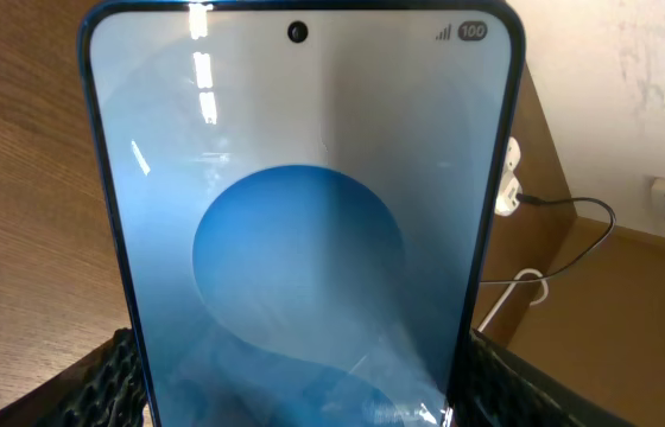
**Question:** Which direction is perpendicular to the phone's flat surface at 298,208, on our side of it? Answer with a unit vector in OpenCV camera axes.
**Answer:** (0.05, 0.36, -0.93)

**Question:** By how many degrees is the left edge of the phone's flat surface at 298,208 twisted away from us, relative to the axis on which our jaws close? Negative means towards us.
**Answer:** 1

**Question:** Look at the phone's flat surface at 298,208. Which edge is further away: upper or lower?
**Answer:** the lower edge

